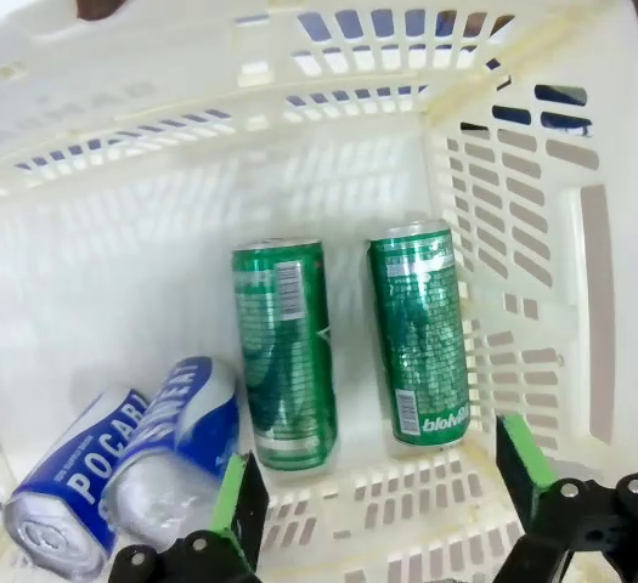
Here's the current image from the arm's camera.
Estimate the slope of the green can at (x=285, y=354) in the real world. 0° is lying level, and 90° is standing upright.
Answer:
1°.
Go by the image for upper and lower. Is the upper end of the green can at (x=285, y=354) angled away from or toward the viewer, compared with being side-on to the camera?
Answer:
Toward.
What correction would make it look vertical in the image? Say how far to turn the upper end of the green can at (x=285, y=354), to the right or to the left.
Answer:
Turn it right by 7°.
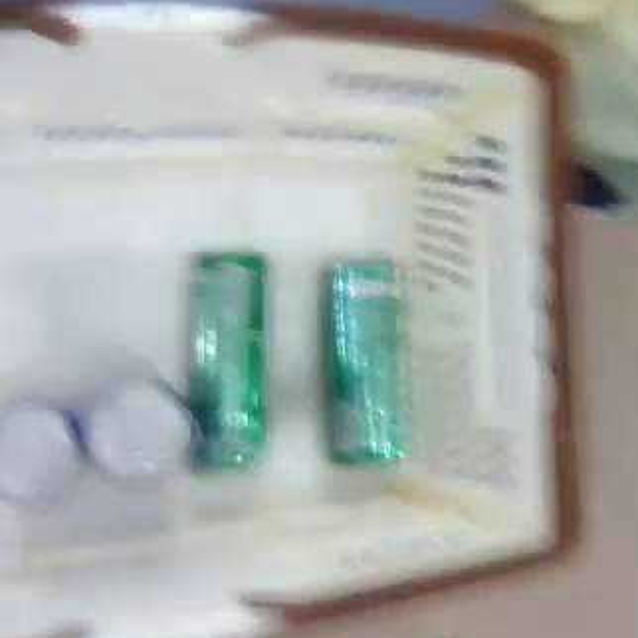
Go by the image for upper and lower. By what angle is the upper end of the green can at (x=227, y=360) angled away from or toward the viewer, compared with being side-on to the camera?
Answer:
Away by 5°.
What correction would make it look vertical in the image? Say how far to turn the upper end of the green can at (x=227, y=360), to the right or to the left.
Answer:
Turn it right by 1°.
